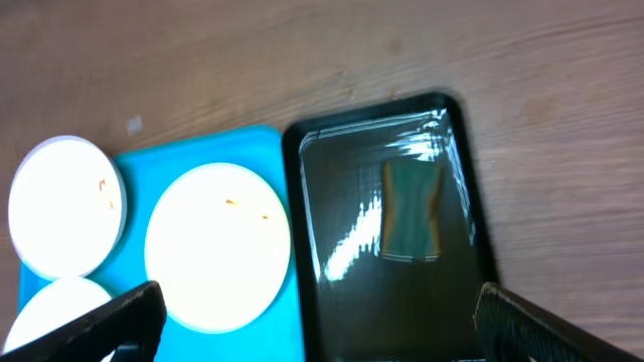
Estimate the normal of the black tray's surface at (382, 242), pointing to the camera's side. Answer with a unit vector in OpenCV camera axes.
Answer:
x=-0.25, y=-0.14, z=-0.96
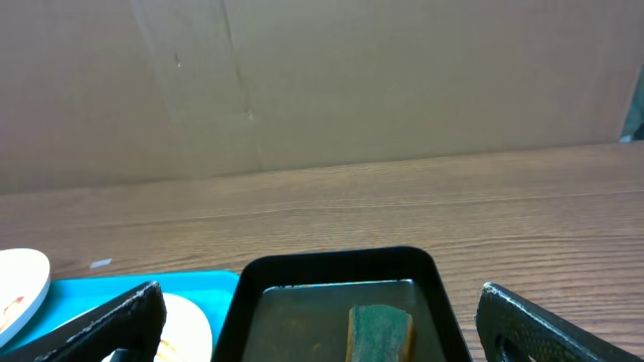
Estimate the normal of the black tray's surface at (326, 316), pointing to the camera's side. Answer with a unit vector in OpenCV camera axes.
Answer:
x=-0.13, y=-0.89, z=-0.44
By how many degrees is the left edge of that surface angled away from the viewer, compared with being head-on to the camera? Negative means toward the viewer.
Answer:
9
